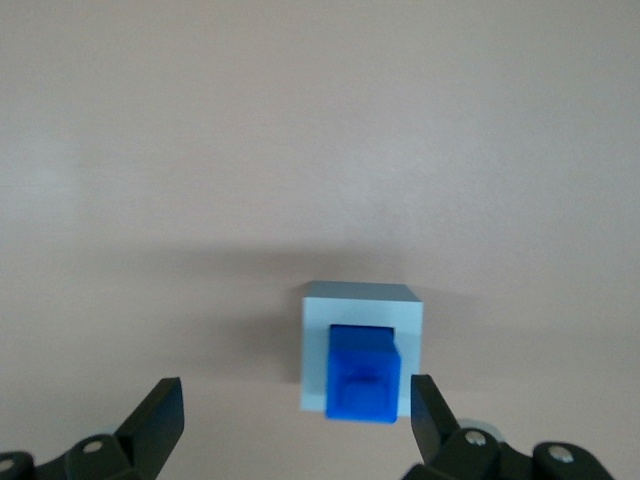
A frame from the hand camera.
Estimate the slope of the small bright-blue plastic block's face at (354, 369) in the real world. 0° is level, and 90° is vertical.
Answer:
11 degrees.
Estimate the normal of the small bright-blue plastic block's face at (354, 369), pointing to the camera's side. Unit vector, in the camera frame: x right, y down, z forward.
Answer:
(-0.09, -0.12, -0.99)
